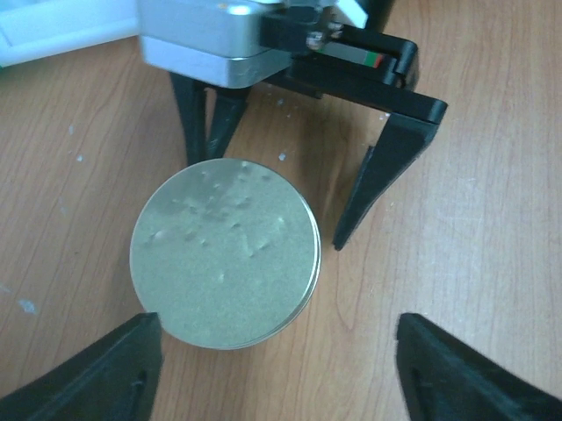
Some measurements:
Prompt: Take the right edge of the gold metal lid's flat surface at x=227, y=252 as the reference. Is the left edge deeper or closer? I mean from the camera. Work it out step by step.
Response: Normal (right, down, forward): x=-0.07, y=-0.25, z=-0.97
Result: deeper

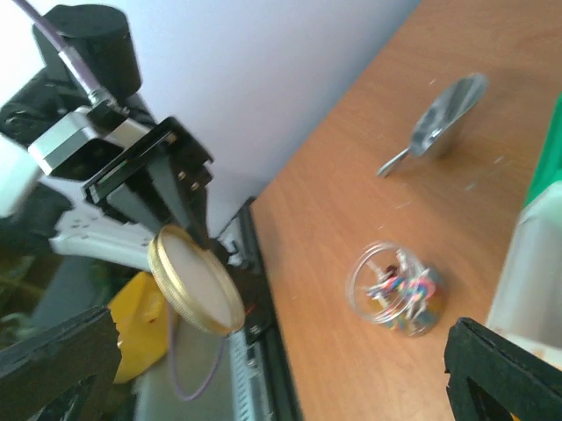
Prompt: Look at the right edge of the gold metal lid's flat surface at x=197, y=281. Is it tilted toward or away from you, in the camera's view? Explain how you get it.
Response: Normal (right, down, forward): x=0.78, y=-0.62, z=-0.07
Result: away

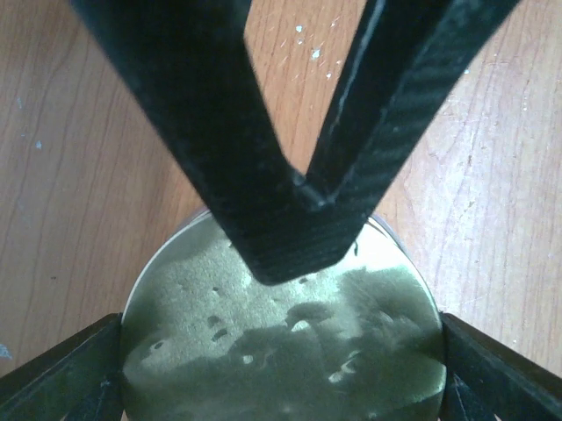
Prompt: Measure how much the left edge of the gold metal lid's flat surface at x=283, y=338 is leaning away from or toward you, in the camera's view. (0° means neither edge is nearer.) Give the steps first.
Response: Normal (right, down, forward): x=-0.05, y=0.00, z=-1.00
Result: 3 degrees away

